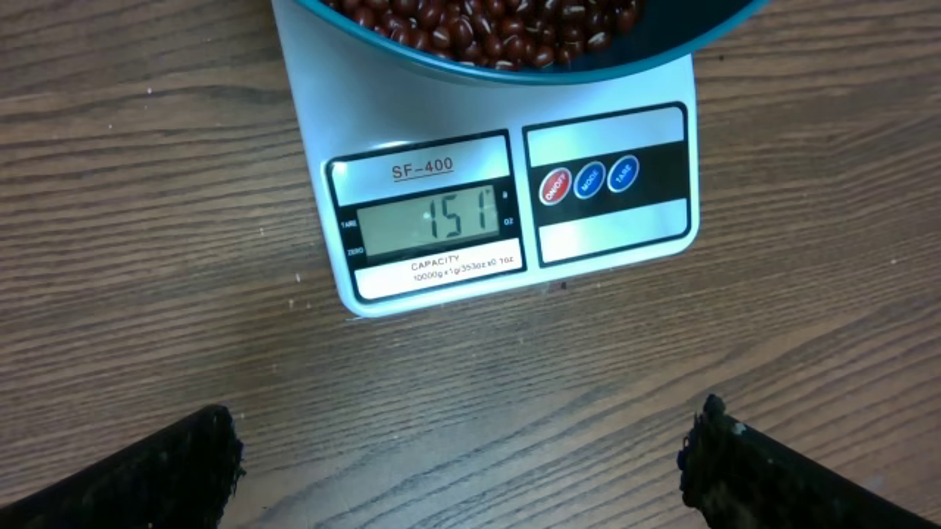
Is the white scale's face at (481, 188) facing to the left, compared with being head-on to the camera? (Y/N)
N
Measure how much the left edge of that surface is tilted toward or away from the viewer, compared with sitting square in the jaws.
toward the viewer by 10 degrees
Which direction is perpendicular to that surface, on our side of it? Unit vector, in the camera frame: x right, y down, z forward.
x=0.17, y=0.21, z=-0.96
